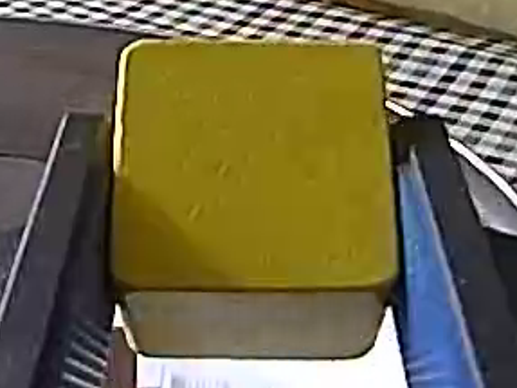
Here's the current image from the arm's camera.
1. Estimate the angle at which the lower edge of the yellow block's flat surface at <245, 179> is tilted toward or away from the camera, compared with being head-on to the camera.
20 degrees toward
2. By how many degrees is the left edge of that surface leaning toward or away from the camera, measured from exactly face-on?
1 degree away
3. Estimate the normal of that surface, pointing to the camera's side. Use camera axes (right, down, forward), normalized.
(-0.01, -0.32, -0.95)
